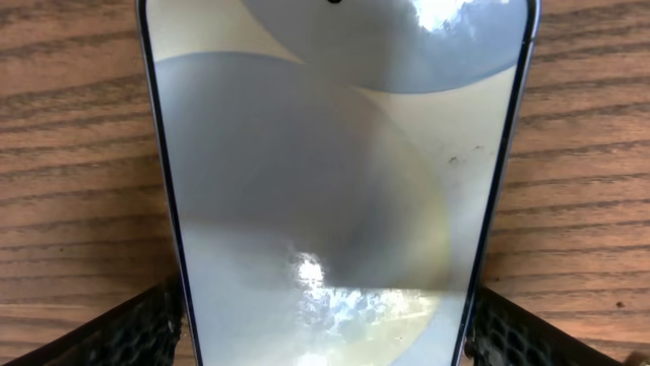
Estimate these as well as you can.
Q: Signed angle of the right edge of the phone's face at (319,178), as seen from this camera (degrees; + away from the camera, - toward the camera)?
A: -2
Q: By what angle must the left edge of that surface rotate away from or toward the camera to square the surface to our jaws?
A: Turn it toward the camera by 1 degree.
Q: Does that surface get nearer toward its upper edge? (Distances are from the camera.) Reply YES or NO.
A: YES
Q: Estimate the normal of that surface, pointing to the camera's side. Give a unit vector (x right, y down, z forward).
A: [-0.03, 0.36, -0.93]
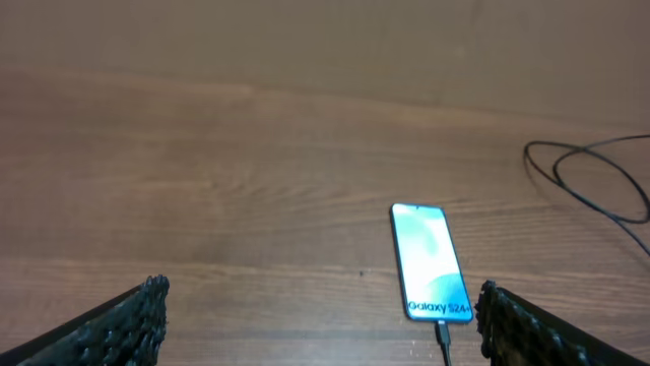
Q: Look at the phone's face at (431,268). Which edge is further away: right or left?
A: Right.
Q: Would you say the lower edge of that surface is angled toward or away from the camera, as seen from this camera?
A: Toward.
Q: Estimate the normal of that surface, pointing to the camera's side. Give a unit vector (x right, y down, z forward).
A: [0.13, -0.68, -0.72]
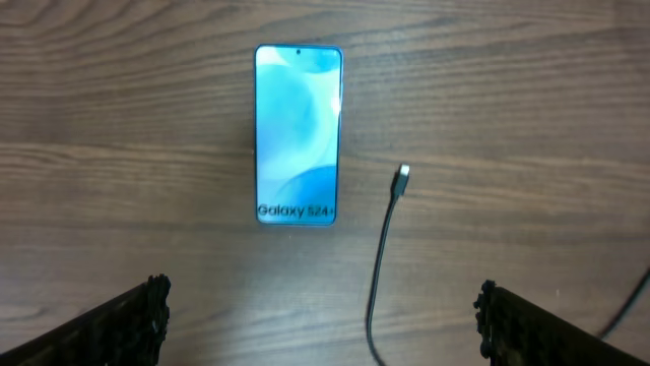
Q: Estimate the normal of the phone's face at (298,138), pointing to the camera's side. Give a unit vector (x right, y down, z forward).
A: [0.01, 0.22, -0.98]
